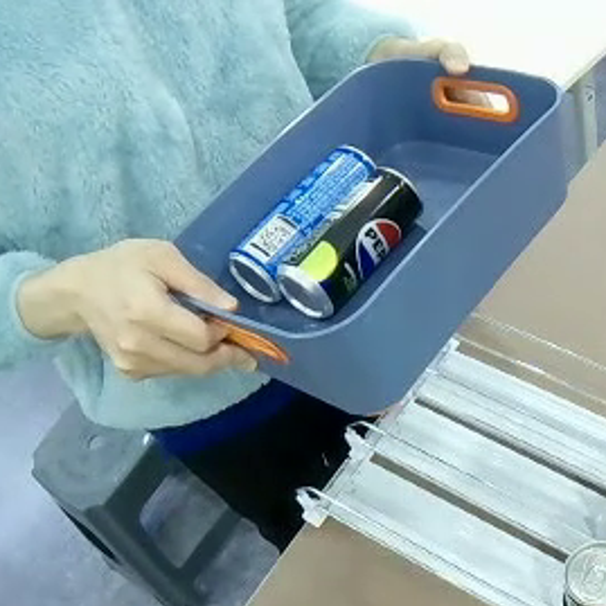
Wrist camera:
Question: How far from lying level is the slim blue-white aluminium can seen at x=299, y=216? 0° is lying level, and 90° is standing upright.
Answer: 3 degrees

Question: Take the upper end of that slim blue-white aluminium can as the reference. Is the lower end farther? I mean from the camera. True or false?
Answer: false

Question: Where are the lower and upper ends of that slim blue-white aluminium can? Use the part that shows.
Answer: x=236, y=282 and x=364, y=152

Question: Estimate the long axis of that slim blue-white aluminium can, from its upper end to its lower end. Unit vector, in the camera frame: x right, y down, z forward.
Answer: [-0.64, 0.71, -0.29]

